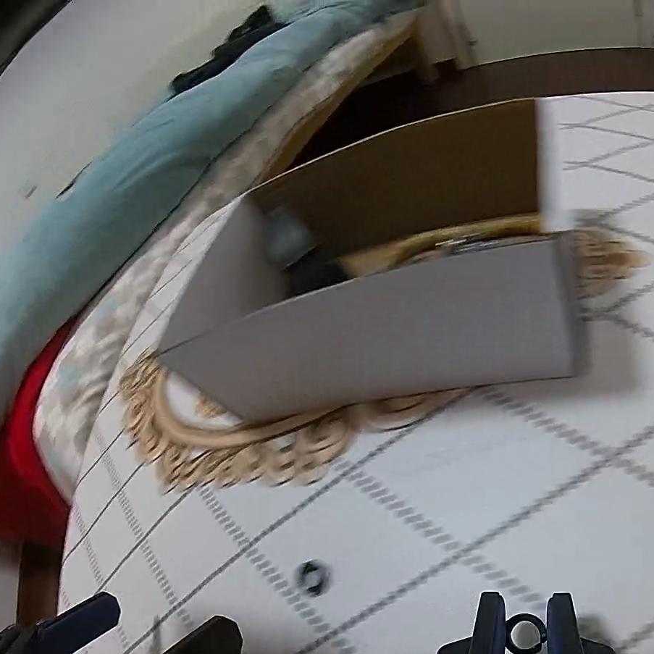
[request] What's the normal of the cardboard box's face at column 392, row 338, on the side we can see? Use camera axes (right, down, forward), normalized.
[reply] (-0.21, 0.77, -0.60)
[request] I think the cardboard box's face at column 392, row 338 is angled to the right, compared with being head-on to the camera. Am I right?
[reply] Nope.
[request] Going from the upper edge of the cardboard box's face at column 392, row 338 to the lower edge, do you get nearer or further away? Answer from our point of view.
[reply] Further away.
